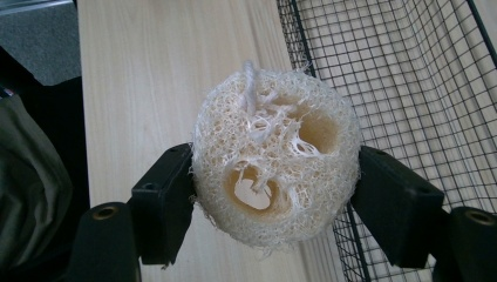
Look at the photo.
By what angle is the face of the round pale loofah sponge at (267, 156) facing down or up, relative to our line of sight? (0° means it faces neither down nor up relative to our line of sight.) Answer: 4° down.
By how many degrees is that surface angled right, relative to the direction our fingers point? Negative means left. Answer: 1
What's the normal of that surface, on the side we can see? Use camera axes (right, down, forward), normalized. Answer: x=0.03, y=0.01, z=-1.00
